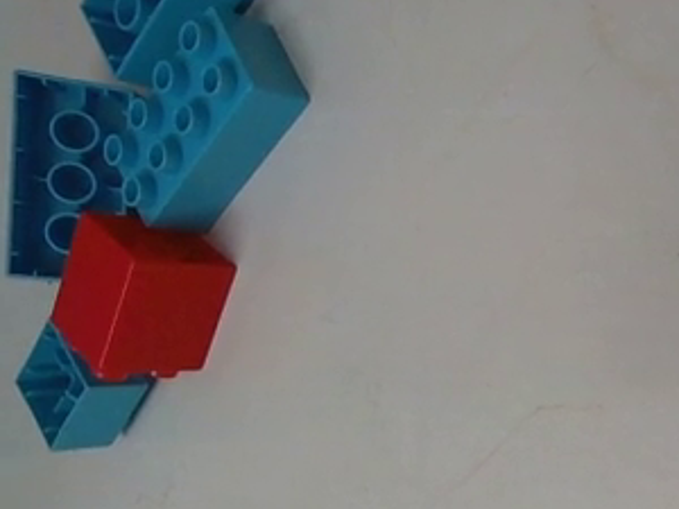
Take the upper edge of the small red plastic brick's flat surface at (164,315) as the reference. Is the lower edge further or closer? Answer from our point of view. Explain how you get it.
Normal (right, down, forward): x=0.52, y=0.47, z=-0.72
Result: Further.
